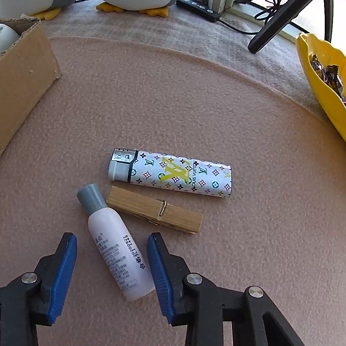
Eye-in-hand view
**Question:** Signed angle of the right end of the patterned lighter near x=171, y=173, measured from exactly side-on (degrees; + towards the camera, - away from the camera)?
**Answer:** -5

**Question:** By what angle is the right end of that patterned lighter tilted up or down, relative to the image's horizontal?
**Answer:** 10° down

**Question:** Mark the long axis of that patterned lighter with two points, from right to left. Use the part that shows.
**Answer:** x=232, y=185 and x=109, y=162

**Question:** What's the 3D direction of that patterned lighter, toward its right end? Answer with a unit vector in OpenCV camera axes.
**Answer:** (0.98, 0.17, 0.09)

